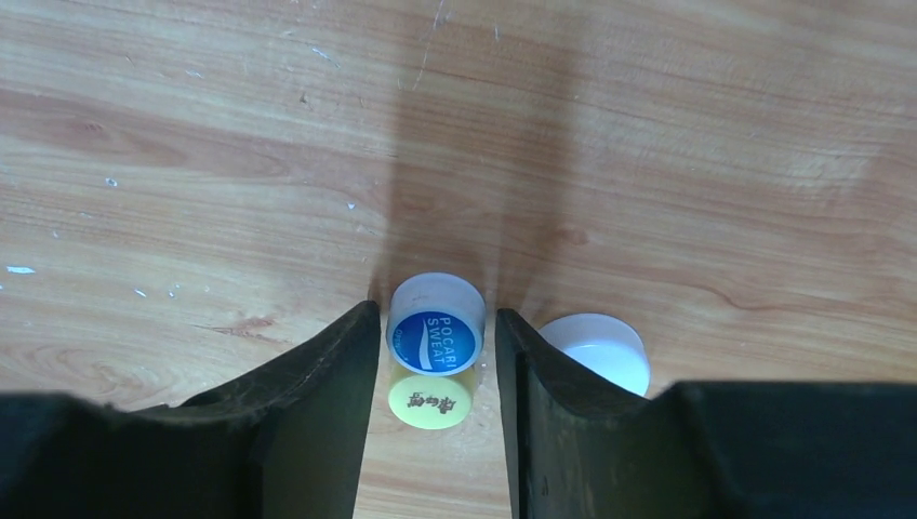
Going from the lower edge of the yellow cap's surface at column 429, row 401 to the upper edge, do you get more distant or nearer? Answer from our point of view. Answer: Nearer.
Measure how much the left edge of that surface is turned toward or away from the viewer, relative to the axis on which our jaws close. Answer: 0 degrees.
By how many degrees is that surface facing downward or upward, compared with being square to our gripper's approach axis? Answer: Up by 19 degrees.
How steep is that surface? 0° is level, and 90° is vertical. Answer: 3 degrees.
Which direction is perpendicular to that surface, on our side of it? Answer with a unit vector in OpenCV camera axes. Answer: x=0.00, y=0.53, z=-0.85
